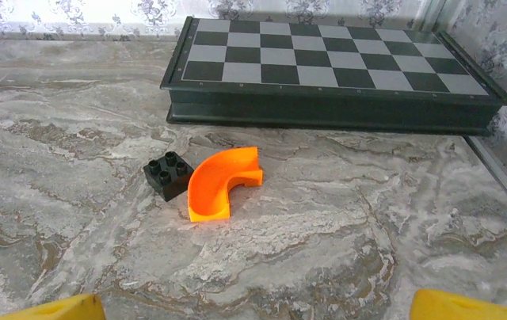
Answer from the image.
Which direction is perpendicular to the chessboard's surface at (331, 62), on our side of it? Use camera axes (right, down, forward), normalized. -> x=0.05, y=-0.72, z=-0.69
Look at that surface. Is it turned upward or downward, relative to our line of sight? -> Upward
